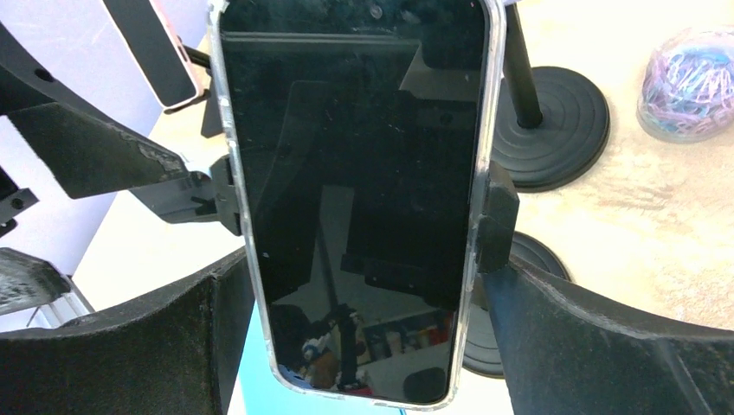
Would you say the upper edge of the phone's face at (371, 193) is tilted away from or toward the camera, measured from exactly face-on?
Toward.
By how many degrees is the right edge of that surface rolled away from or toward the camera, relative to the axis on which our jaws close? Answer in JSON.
{"direction": "toward", "degrees": 8}
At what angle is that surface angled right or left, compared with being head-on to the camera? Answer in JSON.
{"direction": "left", "degrees": 9}
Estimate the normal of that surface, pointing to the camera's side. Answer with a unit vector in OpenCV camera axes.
(-0.15, 0.43, -0.89)
